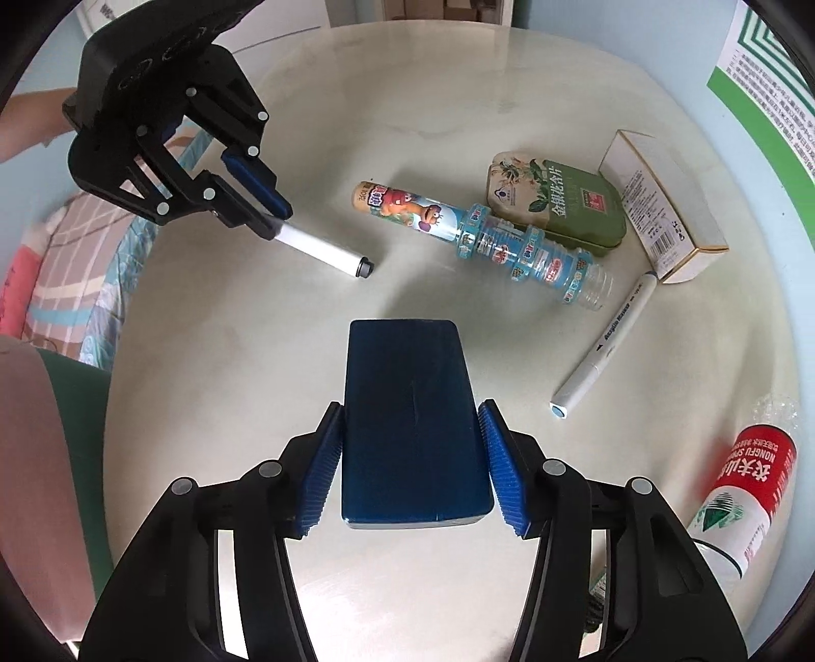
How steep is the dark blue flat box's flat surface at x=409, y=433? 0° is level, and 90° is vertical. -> 28 degrees
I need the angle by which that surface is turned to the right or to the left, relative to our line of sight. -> 4 degrees right
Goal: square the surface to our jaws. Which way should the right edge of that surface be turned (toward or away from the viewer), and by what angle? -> turn it 4 degrees toward the viewer
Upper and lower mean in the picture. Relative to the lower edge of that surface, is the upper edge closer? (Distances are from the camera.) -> no
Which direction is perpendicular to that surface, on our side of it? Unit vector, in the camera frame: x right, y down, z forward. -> x=0.06, y=-0.72, z=-0.69
